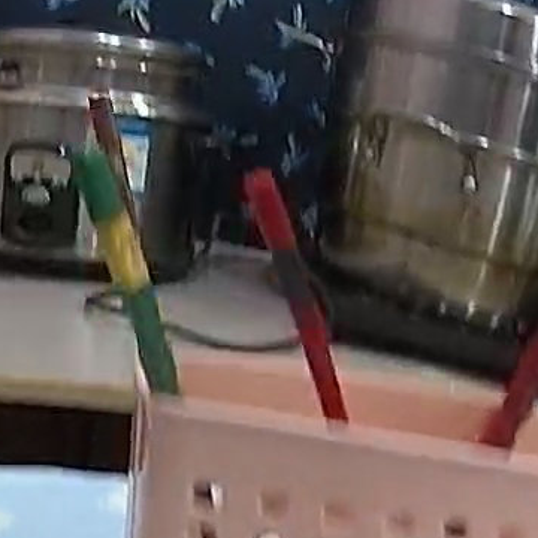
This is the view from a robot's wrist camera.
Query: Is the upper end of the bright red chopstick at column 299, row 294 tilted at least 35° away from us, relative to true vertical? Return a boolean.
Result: false
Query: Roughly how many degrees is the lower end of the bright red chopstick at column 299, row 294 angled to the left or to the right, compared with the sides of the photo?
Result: right by 19°
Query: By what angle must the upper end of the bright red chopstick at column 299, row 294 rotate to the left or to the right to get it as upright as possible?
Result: turn it right by 24°
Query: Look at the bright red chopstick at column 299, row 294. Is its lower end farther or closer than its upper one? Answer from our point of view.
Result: farther
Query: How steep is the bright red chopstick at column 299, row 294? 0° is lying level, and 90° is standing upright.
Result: 60°
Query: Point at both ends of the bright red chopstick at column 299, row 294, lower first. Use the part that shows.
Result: column 339, row 422 and column 253, row 169
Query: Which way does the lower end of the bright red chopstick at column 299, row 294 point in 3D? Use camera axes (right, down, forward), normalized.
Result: x=0.26, y=0.85, z=0.45
